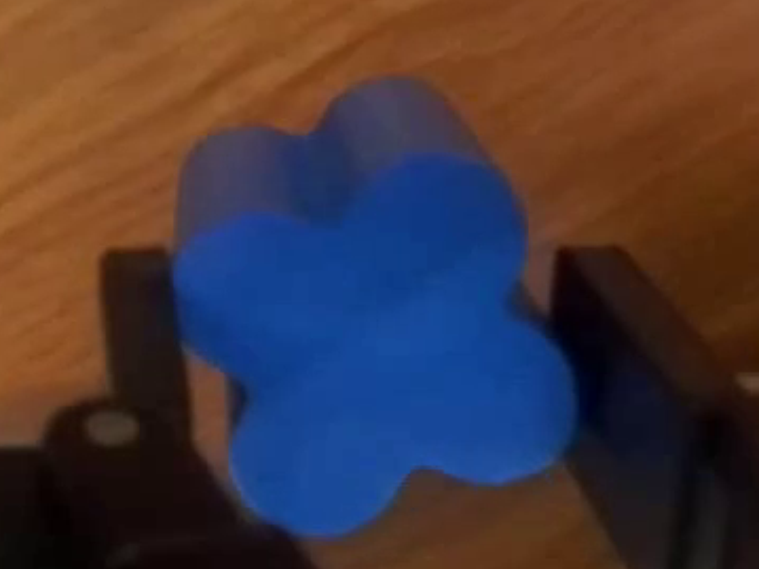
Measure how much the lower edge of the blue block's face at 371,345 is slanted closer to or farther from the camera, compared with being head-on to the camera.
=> farther by 16°
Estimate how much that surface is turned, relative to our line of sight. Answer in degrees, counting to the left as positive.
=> -6
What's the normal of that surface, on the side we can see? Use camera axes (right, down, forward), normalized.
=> [0.11, 0.24, -0.96]
